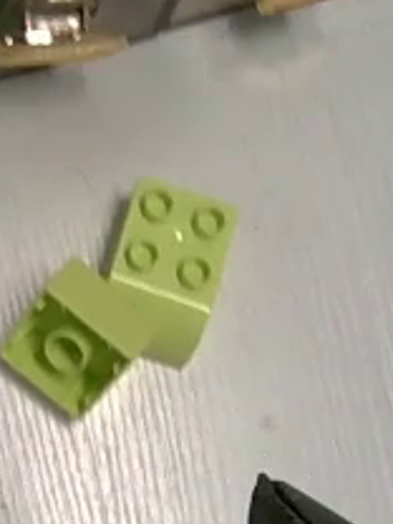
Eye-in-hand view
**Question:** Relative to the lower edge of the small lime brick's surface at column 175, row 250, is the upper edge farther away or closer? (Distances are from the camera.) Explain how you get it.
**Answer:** Normal (right, down, forward): x=0.23, y=-0.29, z=-0.93
Result: Farther away

